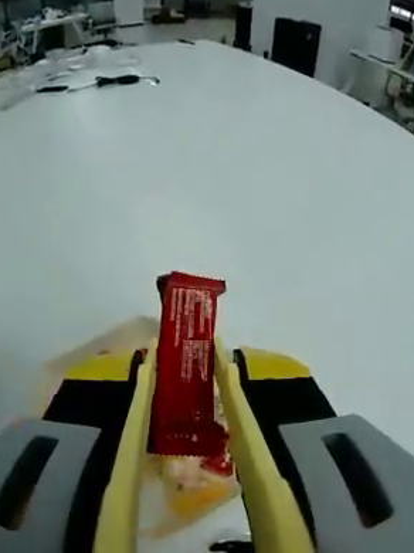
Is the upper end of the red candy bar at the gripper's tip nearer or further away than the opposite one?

Further away

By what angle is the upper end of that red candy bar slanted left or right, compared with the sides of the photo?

4 deg right

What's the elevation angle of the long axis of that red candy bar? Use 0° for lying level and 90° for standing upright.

3 deg

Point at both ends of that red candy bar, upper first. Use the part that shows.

(193, 273) and (180, 475)

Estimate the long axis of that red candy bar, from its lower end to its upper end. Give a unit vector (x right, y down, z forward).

(0.01, -0.79, 0.62)

